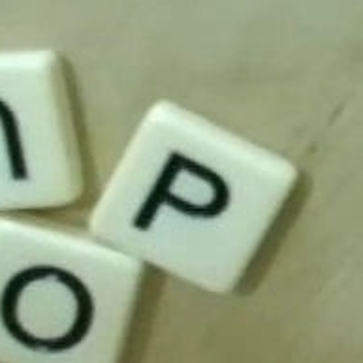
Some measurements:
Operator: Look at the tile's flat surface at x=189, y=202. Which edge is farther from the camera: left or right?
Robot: Left
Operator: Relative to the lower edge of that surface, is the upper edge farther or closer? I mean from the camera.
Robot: Closer
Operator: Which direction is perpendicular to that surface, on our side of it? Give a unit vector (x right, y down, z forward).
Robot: (-0.31, 0.37, -0.88)
